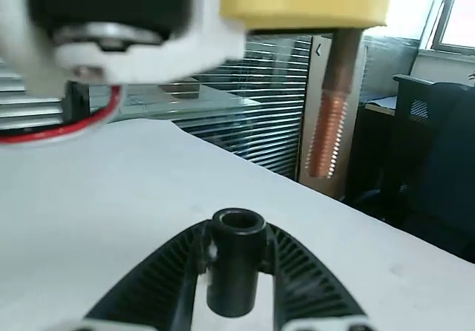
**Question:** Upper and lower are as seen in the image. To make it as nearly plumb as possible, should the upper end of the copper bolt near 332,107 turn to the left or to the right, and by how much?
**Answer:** Turn it 1 deg right

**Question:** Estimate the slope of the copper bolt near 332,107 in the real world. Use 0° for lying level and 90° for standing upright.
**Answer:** 78 deg

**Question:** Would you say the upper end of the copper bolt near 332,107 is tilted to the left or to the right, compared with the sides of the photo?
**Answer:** Right

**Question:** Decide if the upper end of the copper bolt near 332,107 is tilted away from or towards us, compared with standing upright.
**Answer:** Away

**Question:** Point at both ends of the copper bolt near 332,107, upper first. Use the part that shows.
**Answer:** 349,28 and 317,177

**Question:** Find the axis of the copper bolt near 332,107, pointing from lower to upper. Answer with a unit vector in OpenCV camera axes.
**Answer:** [0.16, -0.97, -0.17]

